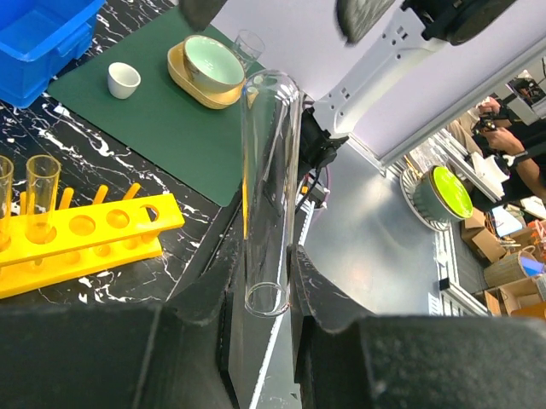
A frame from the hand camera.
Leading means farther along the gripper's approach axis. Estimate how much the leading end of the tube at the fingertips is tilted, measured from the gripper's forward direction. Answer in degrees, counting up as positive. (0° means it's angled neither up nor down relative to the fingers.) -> 71
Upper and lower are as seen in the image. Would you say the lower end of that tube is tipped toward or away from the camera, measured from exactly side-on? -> Away
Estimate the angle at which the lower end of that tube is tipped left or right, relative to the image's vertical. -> Left by 2 degrees
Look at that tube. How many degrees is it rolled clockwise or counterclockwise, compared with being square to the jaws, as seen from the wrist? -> Clockwise by 1 degree
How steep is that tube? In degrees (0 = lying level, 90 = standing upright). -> 51 degrees
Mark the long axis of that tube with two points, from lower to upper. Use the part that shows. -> (265, 316) and (273, 70)
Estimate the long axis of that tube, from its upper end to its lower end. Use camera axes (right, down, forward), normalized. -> [-0.03, 0.87, 0.50]
